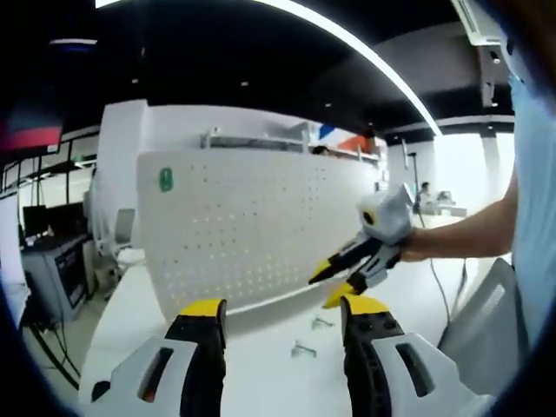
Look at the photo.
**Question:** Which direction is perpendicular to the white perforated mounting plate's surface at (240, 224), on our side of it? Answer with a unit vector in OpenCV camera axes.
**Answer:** (0.49, 0.05, -0.87)

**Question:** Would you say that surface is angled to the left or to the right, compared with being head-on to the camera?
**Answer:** right

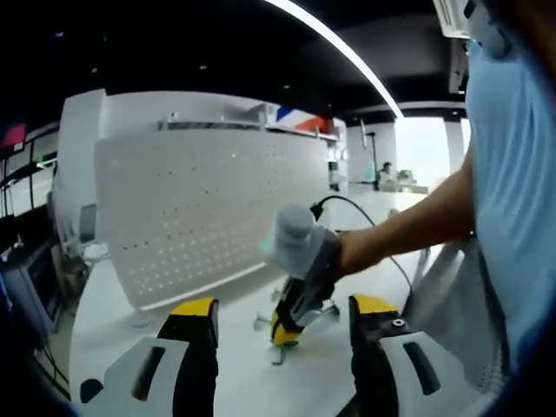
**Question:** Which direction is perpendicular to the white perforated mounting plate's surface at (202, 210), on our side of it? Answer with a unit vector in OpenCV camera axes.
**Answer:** (0.67, 0.10, -0.74)

